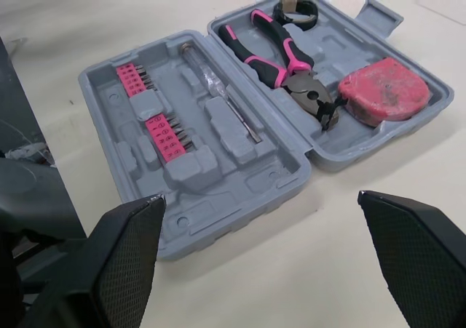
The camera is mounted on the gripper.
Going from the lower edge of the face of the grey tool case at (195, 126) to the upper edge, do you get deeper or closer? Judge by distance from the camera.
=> Deeper.
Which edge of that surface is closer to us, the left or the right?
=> Right.
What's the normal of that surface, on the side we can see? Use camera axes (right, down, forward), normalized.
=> [-0.08, -0.55, -0.83]
